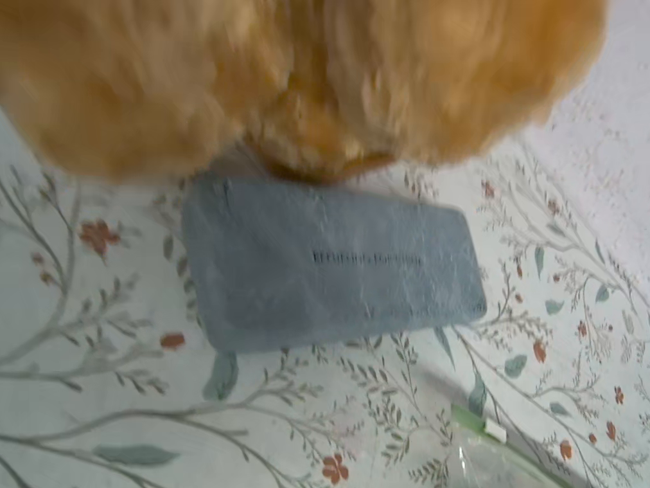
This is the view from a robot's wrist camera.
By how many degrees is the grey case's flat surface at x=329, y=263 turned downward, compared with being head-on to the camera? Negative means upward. -25
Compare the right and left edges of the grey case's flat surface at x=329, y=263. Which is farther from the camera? right
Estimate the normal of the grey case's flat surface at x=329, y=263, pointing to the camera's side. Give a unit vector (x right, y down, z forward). (0.44, -0.41, -0.80)
